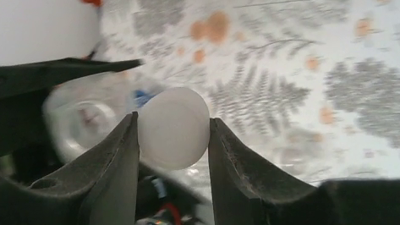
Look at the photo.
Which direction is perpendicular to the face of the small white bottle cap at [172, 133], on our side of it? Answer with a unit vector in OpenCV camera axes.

[0.04, 0.24, -0.97]

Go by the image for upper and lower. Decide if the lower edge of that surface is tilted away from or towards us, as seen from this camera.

away from us

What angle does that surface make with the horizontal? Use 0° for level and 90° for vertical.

50°

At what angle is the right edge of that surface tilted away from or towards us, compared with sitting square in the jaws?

towards us by 1°

